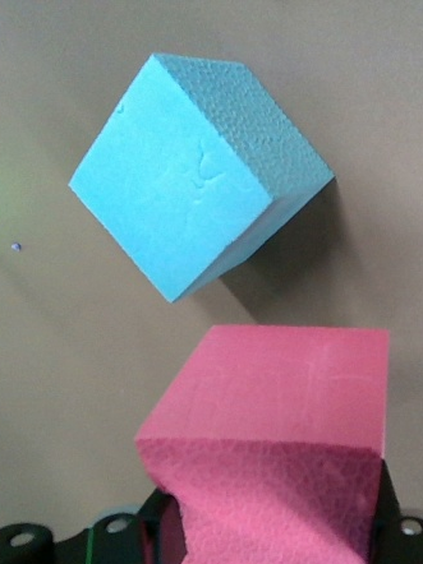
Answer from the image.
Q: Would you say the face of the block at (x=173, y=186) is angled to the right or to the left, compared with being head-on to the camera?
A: To the left
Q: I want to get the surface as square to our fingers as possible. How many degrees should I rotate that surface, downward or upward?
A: Turn it upward by 20 deg
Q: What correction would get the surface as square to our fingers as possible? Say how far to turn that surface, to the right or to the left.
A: Turn it to the right by 19 deg
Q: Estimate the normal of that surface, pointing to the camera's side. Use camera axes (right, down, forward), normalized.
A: [-0.47, 0.36, -0.80]
